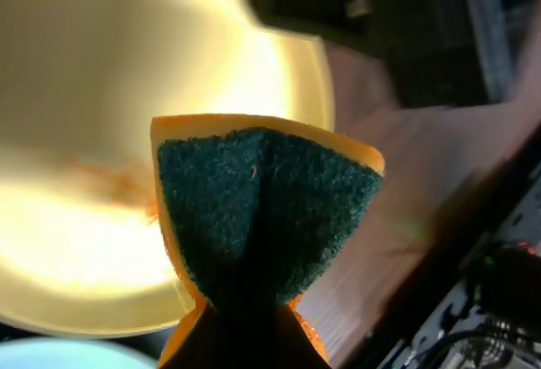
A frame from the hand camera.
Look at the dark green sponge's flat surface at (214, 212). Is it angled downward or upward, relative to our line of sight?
Down.

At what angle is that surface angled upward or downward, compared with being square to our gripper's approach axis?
21° up.

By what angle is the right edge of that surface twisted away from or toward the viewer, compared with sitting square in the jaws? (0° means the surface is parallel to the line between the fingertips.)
6° away.

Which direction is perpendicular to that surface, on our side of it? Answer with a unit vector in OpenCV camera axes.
x=0.18, y=0.08, z=-0.98

